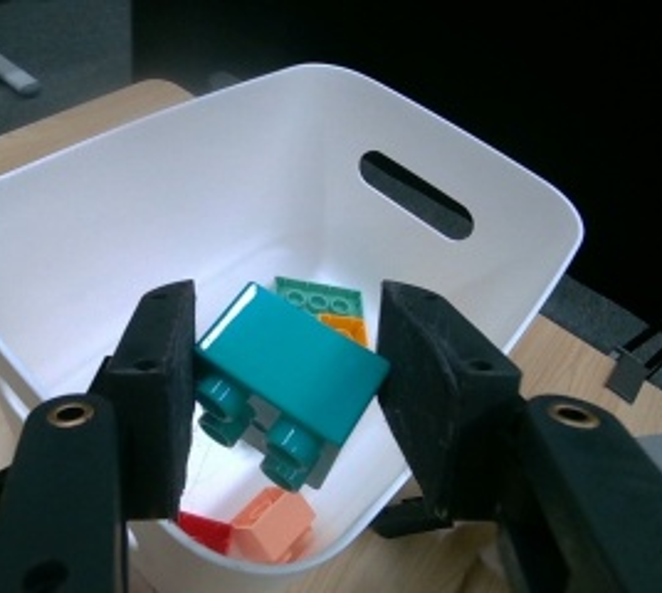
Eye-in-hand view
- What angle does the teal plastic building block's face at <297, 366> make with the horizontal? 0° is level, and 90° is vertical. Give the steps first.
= Normal (right, down, forward): (0.24, -0.53, -0.81)
Up: (0.30, -0.64, -0.71)
Result: 9 degrees
